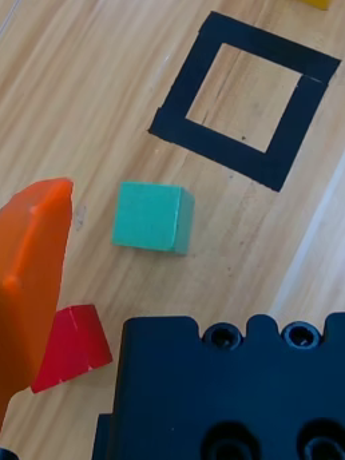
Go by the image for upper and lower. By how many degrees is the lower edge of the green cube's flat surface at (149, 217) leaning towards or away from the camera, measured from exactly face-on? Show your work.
Normal (right, down, forward): [-0.24, -0.10, -0.97]
Result: 7 degrees towards the camera.
